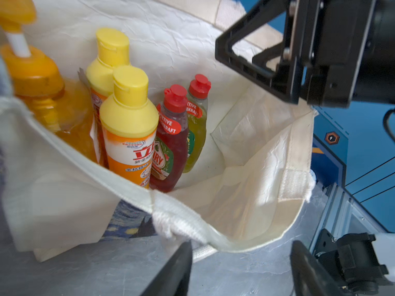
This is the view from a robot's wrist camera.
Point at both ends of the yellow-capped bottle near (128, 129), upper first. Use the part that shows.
(125, 64) and (131, 190)
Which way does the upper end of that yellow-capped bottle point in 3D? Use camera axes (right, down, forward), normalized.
x=0.19, y=-0.74, z=-0.65
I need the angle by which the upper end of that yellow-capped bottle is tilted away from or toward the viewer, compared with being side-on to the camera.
toward the viewer by 41°
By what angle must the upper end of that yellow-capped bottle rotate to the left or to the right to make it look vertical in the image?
turn it to the right by 3°
